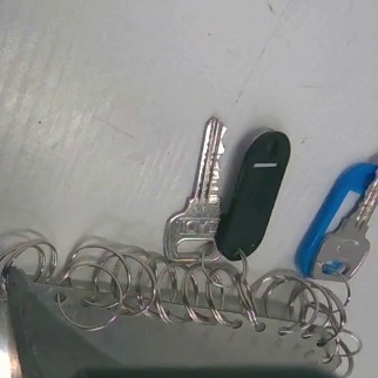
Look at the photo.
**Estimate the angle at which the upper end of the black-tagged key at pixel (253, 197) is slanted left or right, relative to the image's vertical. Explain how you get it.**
Ends: upper (277, 131); lower (231, 260)
Result: right by 20°

